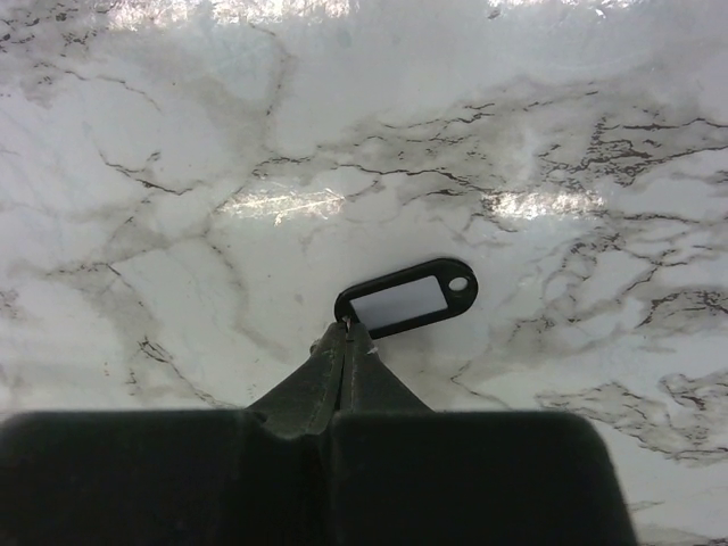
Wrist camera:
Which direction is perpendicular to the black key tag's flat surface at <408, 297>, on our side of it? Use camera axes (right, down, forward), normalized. x=-0.13, y=0.41, z=-0.90
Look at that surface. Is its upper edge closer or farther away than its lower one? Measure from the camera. closer
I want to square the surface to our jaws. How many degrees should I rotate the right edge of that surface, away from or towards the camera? turn it 7 deg away from the camera
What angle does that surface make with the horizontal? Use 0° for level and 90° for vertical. 2 deg
